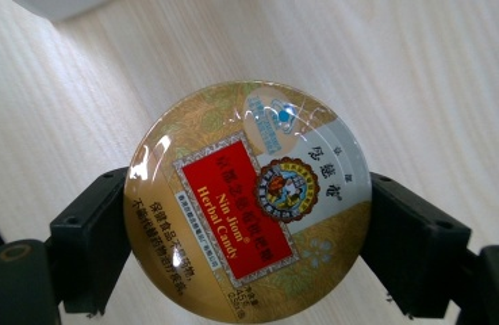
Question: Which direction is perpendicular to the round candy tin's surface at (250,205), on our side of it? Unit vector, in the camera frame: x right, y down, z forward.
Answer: (0.13, 0.10, -0.99)

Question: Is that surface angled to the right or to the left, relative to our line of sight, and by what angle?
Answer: To the right by 8°

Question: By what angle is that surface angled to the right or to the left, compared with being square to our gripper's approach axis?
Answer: 0°

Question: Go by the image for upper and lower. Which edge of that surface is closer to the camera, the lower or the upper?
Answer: The upper edge

